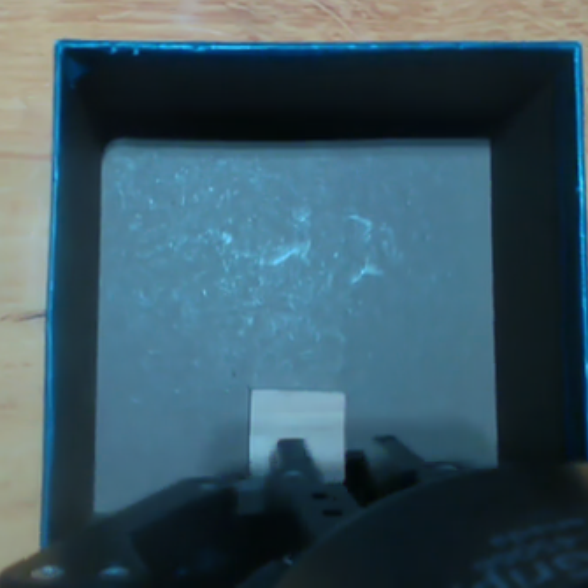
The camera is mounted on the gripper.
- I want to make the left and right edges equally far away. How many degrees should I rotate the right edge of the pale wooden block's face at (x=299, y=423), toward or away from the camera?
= Turn it 6° toward the camera
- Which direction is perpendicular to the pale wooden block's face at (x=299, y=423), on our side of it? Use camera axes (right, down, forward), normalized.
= x=0.10, y=-0.06, z=-0.99
